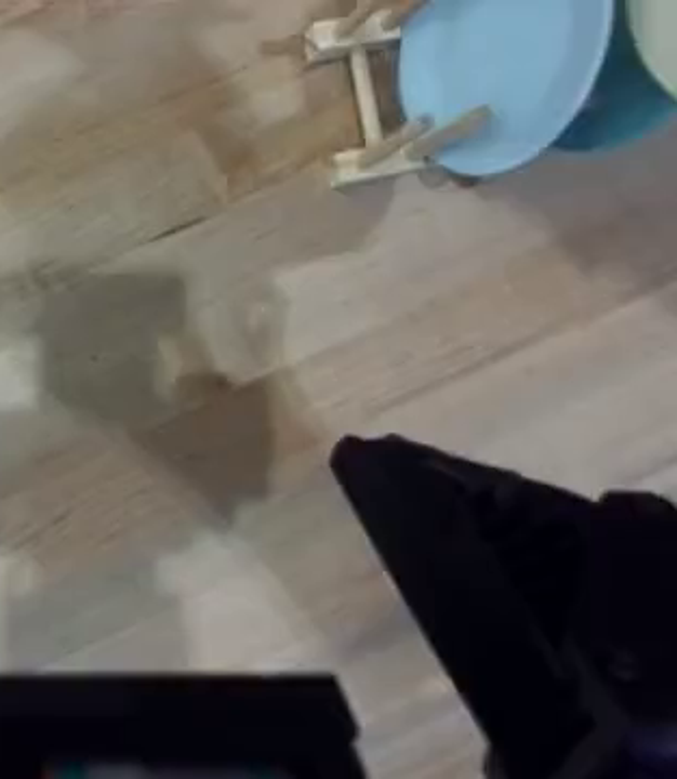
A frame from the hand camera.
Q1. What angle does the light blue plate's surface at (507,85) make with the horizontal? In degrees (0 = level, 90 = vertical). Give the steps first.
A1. Normal (right, down, forward): (-0.81, 0.13, -0.57)
Up: (0.42, -0.01, -0.91)
Result: 80 degrees

